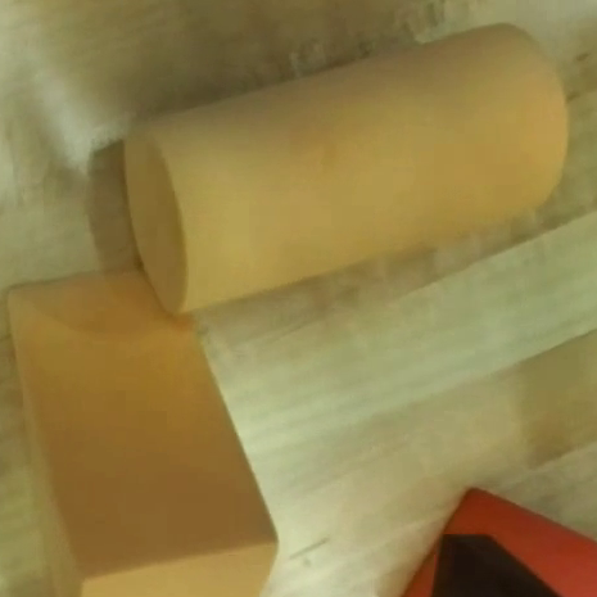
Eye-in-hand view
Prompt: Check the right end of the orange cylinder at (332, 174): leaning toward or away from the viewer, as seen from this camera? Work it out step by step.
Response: Ends: right (564, 95); left (135, 240)
Axis, left to right (right, down, forward): x=0.88, y=-0.29, z=0.37
Result: away

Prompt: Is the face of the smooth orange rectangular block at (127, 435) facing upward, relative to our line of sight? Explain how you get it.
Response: Normal (right, down, forward): x=0.22, y=-0.63, z=-0.74
Result: yep

